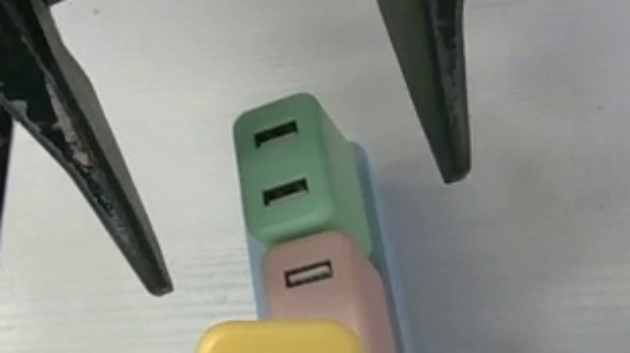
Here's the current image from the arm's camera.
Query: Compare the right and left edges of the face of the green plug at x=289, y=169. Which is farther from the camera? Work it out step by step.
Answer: Normal (right, down, forward): x=-0.29, y=-0.42, z=-0.86
Result: Left
